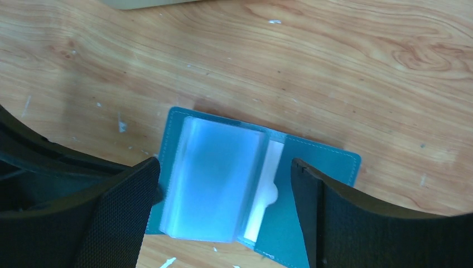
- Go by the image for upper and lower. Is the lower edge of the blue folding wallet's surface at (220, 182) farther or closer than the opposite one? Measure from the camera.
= farther
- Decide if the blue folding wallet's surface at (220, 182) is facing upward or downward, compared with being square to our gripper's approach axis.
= up
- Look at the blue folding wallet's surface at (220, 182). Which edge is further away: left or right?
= right
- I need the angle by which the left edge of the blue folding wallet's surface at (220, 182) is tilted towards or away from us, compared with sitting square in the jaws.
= 15° towards
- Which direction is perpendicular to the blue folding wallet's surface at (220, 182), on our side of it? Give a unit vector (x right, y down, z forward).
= (0.26, 0.15, -0.95)
